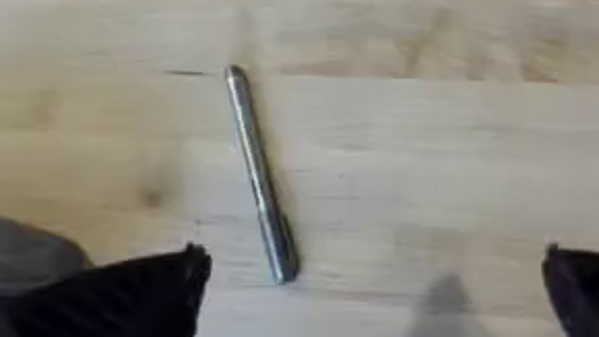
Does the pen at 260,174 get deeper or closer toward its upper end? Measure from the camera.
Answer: deeper
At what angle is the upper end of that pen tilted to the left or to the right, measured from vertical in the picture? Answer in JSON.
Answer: {"direction": "left", "degrees": 15}
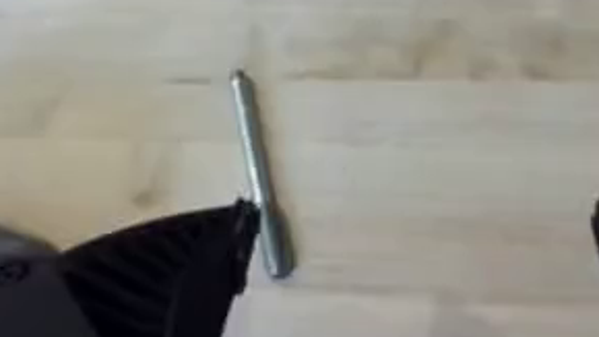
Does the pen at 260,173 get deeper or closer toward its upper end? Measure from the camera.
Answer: deeper
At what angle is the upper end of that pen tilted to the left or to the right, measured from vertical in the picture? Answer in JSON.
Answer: {"direction": "left", "degrees": 13}
